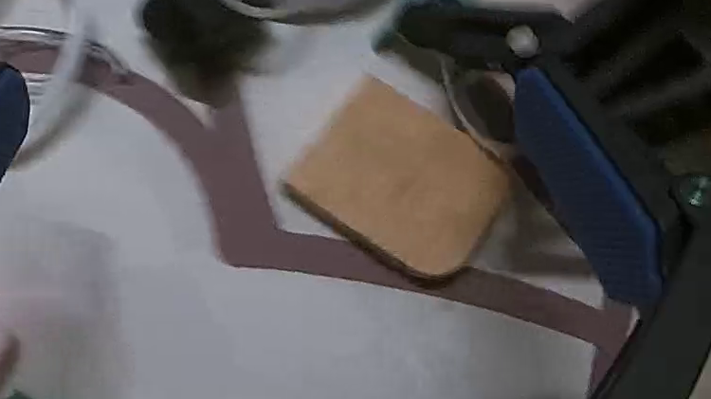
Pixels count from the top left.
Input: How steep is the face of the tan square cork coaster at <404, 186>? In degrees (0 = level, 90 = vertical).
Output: 2°
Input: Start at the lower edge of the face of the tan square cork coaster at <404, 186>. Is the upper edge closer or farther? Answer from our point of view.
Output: Farther
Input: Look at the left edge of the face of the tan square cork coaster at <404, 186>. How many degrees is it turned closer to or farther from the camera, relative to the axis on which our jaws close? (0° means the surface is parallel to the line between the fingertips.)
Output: Farther from the camera by 1°
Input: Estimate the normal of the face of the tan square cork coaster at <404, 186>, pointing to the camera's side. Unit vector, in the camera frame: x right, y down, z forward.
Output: [0.13, -0.20, -0.97]
